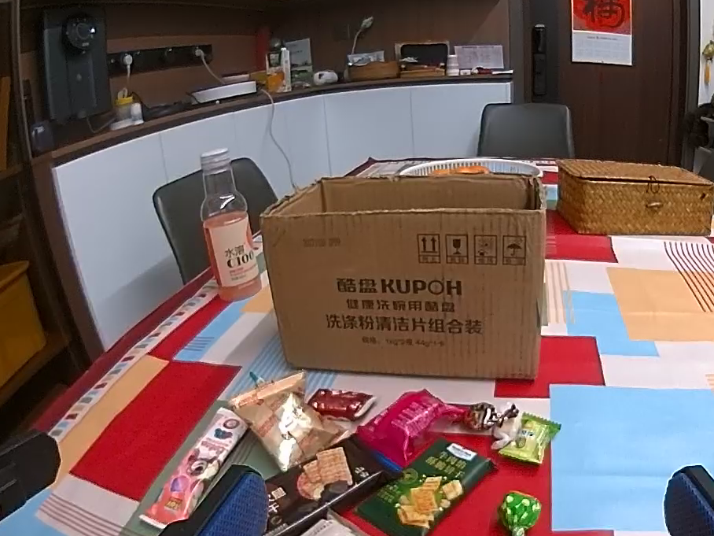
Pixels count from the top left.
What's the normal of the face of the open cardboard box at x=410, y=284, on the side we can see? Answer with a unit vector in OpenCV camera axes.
(-0.31, 0.39, -0.87)
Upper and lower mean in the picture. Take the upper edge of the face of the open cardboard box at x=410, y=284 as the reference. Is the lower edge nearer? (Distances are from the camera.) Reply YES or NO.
NO
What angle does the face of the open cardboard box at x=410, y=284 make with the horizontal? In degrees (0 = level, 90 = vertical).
89°.
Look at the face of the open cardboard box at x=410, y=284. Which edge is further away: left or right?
Left.
